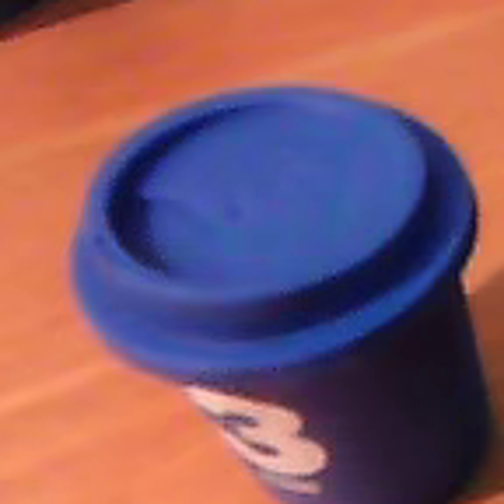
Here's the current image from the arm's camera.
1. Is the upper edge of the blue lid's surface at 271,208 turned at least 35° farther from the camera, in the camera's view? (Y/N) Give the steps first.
Normal (right, down, forward): x=-0.29, y=-0.68, z=-0.68
Result: Y
